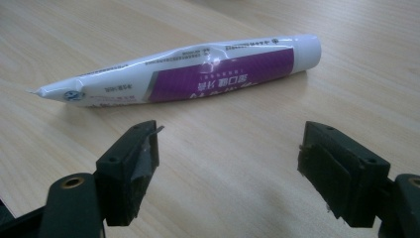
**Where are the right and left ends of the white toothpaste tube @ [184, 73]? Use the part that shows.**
[320, 49] and [35, 100]

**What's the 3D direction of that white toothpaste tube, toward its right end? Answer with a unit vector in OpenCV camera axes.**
x=0.97, y=-0.20, z=0.15

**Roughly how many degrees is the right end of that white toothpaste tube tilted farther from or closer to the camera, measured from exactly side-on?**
Farther by 6 deg

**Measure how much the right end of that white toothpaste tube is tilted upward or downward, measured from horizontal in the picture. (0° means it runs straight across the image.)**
Up by 10 deg

